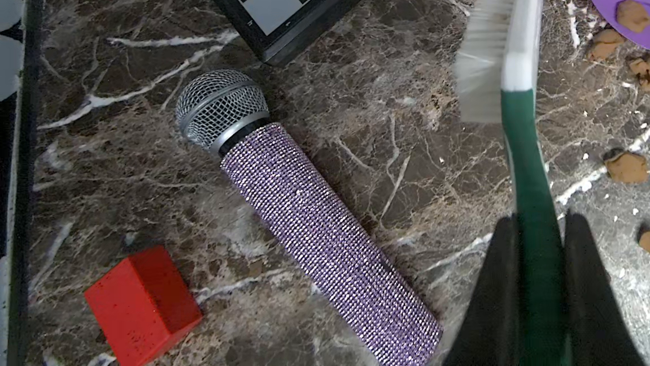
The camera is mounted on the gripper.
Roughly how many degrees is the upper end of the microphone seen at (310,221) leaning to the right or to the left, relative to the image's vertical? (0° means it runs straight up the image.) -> Left by 38 deg.
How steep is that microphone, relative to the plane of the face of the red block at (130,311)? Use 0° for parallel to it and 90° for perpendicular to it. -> 2 deg.
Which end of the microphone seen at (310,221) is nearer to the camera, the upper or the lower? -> Lower.
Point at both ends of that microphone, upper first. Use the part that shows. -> (197,77) and (424,365)
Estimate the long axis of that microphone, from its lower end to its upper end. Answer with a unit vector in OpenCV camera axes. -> x=-0.63, y=-0.75, z=0.18
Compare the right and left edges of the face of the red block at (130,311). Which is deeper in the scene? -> Left.
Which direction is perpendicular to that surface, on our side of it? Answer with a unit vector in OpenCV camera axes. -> x=-0.38, y=0.05, z=-0.92
